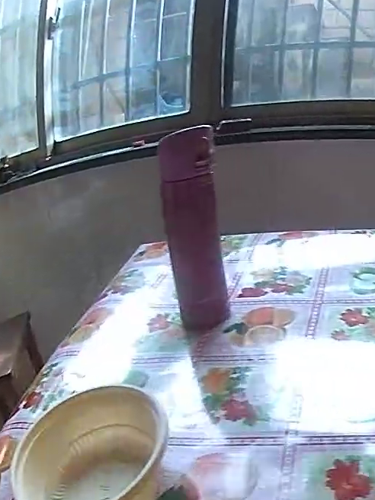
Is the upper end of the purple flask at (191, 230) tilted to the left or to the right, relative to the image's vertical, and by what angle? 9 degrees left
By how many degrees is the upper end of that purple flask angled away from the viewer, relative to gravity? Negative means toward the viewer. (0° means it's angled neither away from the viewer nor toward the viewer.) -1
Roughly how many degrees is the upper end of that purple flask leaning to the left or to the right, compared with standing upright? 2 degrees left
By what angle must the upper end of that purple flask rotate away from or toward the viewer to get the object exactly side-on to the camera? Turn it 18 degrees away from the viewer
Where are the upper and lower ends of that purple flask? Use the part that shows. (180, 129) and (210, 330)
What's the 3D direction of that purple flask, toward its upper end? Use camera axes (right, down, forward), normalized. [-0.20, -0.92, -0.33]
